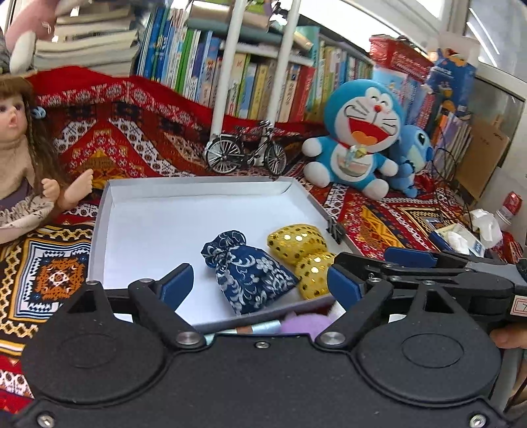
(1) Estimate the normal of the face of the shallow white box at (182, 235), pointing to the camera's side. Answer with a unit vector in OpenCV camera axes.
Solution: x=0.22, y=-0.79, z=-0.57
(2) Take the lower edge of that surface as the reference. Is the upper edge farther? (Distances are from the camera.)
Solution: yes
